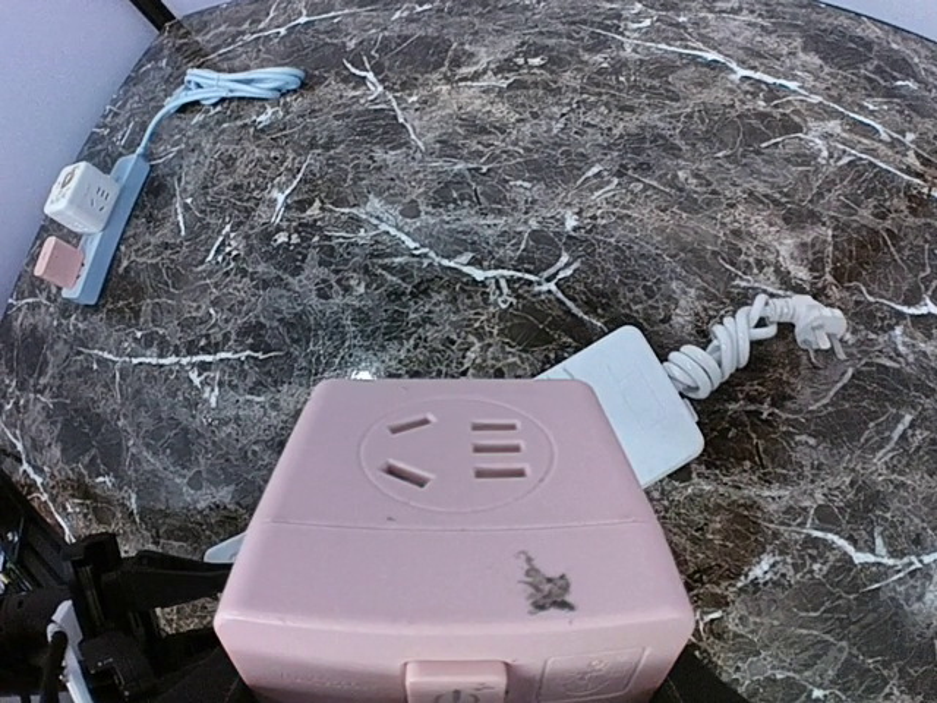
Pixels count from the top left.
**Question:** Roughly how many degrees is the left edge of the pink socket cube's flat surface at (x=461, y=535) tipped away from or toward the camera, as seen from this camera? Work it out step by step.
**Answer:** Normal (right, down, forward): [0.03, -0.89, -0.45]
Result: Toward by 2°.

